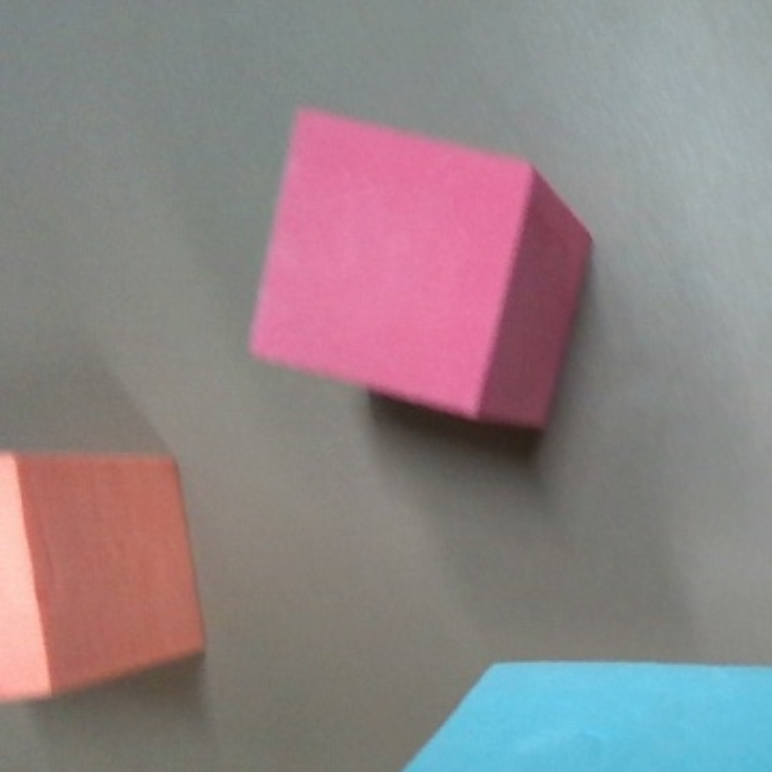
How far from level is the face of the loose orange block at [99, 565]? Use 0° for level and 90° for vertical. 90°.
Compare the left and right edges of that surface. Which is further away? Right.
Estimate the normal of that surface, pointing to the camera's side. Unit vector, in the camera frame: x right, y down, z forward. [0.90, -0.15, -0.41]
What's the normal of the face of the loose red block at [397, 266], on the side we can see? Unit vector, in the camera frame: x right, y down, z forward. [-0.42, -0.09, -0.90]
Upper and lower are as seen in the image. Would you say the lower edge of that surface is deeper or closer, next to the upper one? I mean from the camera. Closer.
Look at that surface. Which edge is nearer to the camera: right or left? Right.
